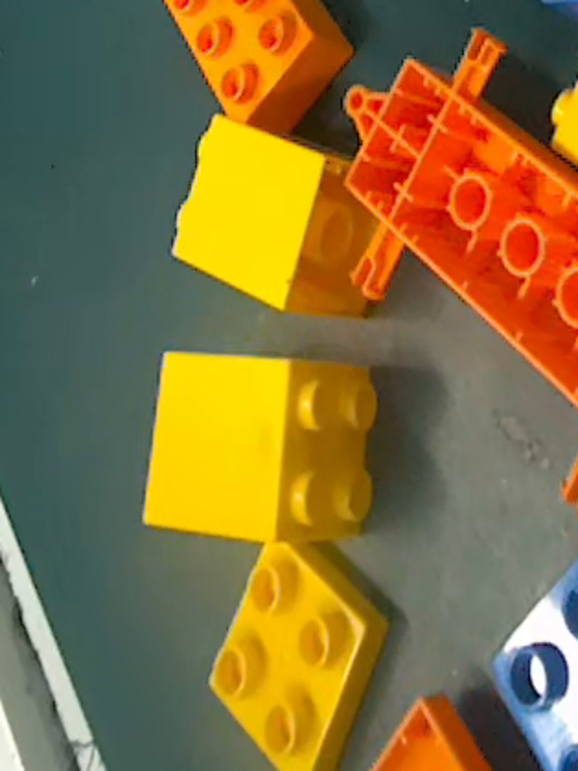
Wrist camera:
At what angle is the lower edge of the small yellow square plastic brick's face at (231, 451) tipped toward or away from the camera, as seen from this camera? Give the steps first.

Normal (right, down, forward): (-0.59, 0.05, -0.80)
Result: Away by 5°

